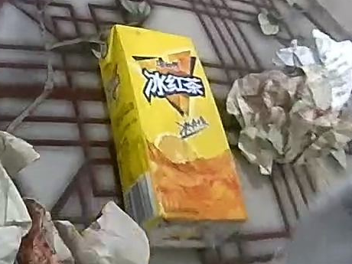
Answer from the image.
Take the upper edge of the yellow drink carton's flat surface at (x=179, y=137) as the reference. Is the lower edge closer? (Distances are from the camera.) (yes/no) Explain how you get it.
Normal (right, down, forward): [0.46, -0.56, -0.69]
Result: yes

